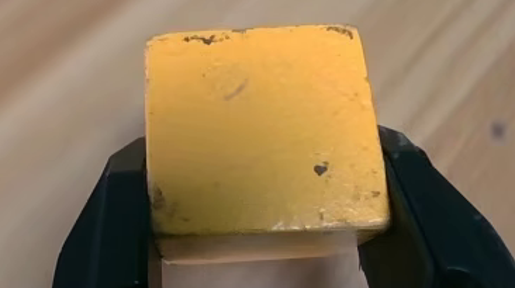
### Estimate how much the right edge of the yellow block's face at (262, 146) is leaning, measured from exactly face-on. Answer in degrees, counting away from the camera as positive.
3

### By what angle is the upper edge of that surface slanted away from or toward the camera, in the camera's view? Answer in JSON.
{"direction": "away", "degrees": 21}

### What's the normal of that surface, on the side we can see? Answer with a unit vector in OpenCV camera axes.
x=0.04, y=-0.36, z=-0.93

